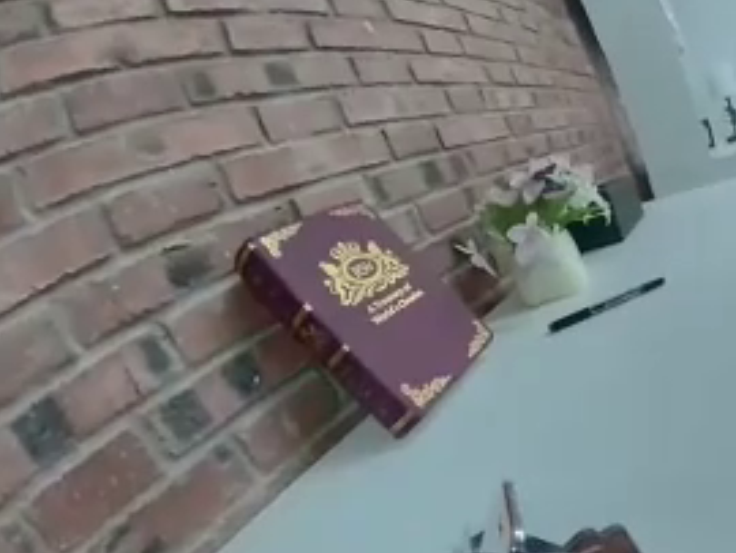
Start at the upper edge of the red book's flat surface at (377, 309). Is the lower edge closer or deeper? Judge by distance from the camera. closer
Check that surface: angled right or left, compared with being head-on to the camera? right
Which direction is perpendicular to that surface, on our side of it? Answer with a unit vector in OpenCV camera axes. (0.37, -0.62, -0.69)
